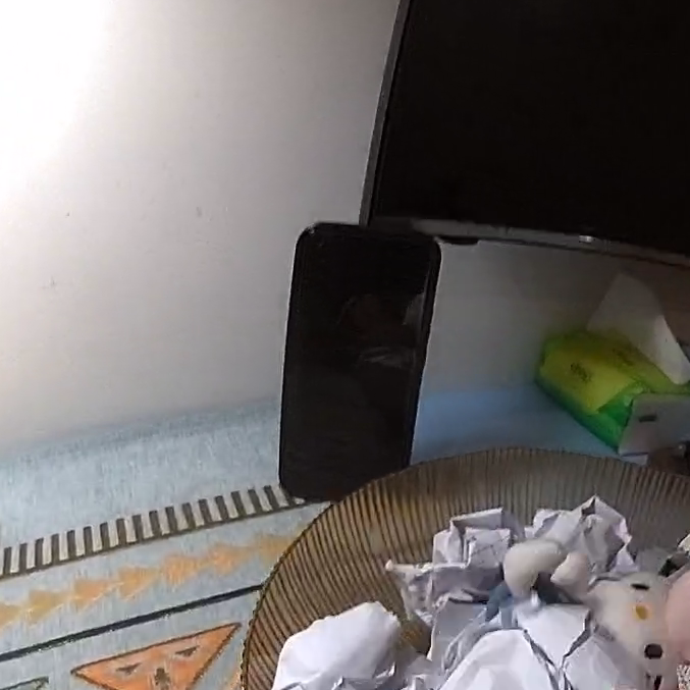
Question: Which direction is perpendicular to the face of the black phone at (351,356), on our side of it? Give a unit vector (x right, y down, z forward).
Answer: [-0.10, 0.24, -0.97]

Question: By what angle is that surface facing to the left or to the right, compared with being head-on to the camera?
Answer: to the left by 5 degrees

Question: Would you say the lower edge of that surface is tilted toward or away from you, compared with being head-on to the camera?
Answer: away from me

